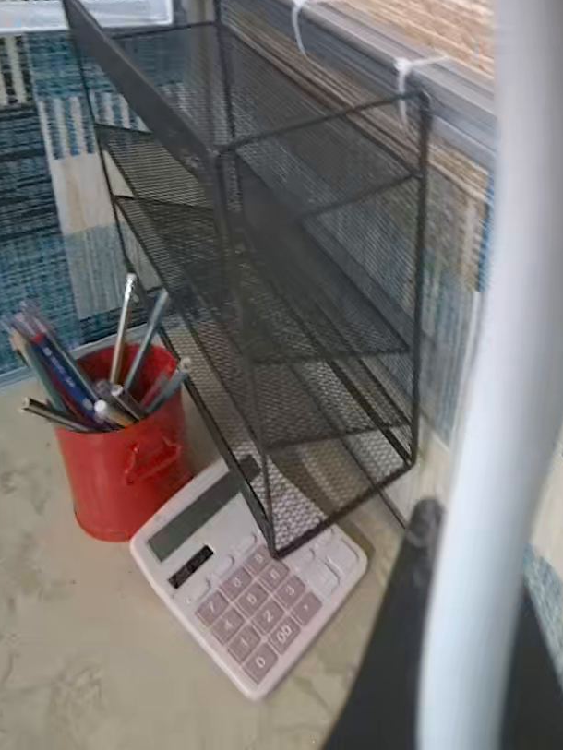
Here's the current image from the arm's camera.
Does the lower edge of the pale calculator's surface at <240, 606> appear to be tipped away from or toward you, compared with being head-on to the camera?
toward
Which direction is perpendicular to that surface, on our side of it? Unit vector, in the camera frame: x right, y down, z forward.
x=0.04, y=-0.62, z=-0.78
